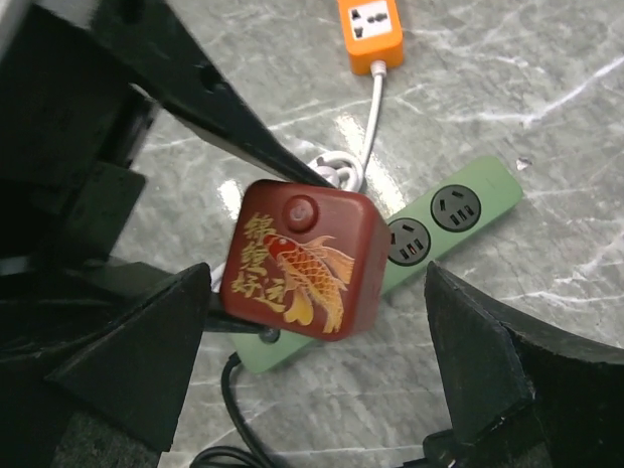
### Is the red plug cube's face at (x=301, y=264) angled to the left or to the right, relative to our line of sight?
To the left

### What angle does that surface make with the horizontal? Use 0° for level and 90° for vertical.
5 degrees

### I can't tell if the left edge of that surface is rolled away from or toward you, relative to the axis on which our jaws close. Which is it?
Away from me

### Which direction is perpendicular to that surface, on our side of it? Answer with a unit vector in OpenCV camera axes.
[-0.31, -0.17, -0.94]

